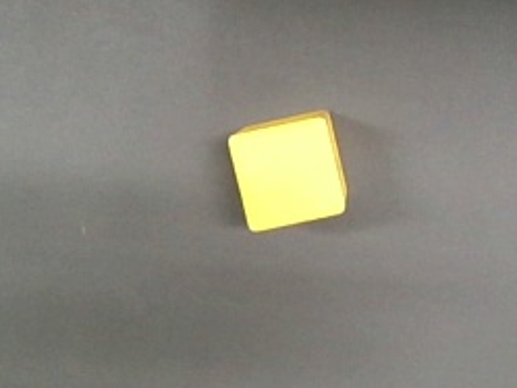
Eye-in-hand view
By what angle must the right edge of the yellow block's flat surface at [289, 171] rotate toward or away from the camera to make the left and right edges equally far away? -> Turn it away from the camera by 2 degrees.
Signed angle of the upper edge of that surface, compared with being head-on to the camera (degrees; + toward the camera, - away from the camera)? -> 6
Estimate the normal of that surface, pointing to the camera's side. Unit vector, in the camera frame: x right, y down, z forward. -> x=-0.08, y=0.14, z=-0.99
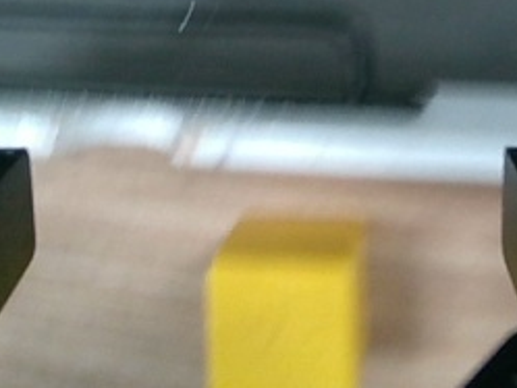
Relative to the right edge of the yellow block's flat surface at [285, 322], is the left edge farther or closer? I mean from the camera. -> Farther.
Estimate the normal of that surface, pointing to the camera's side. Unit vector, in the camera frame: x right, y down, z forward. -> x=-0.17, y=0.30, z=-0.94
